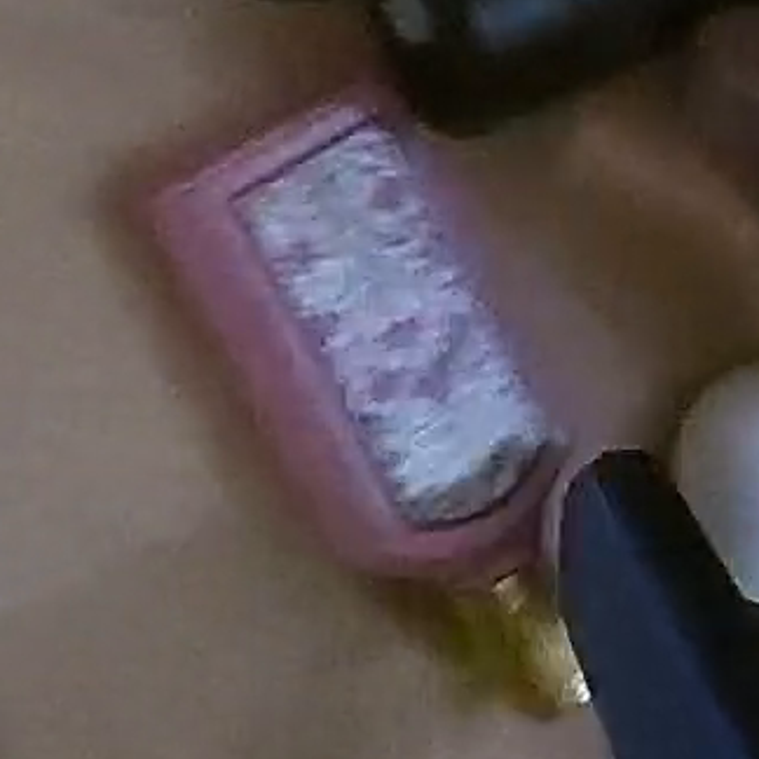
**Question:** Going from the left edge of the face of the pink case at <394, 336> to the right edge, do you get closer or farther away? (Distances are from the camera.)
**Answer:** Farther away

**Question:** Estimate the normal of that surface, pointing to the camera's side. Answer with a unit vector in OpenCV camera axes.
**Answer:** (0.23, 0.16, -0.96)

